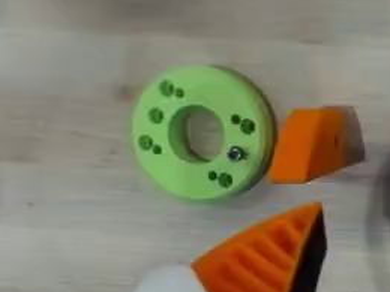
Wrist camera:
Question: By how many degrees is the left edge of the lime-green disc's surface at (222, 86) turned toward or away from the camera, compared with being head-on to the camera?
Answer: away by 24°

